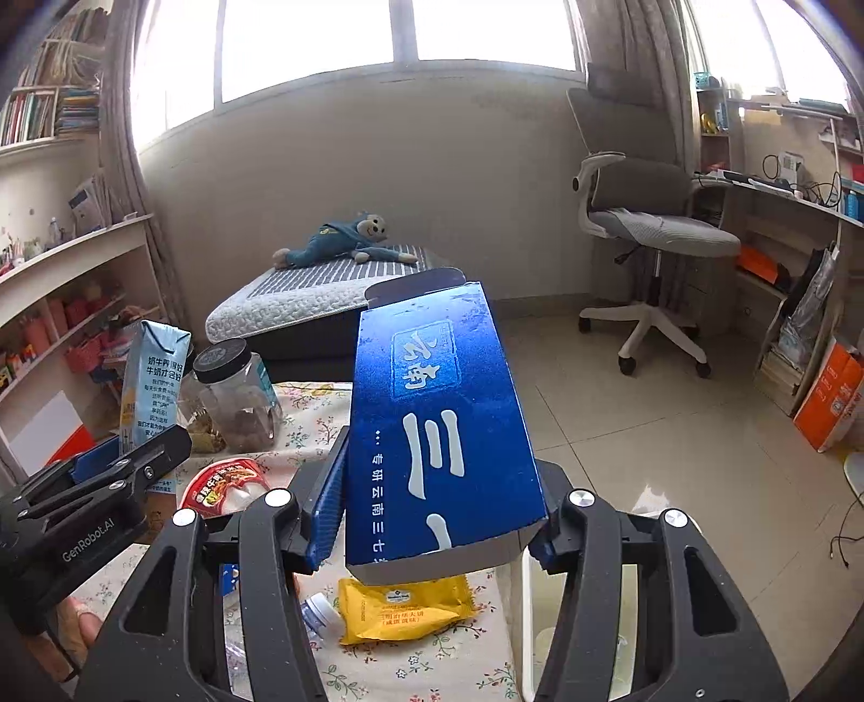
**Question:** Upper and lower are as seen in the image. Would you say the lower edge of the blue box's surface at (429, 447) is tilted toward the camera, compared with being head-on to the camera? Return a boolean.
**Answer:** True

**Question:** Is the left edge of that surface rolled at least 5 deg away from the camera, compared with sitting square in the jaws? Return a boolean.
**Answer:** True

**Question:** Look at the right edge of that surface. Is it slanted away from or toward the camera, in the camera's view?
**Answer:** Toward the camera.

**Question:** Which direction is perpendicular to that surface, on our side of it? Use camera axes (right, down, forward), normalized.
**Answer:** (-0.23, -0.66, -0.71)

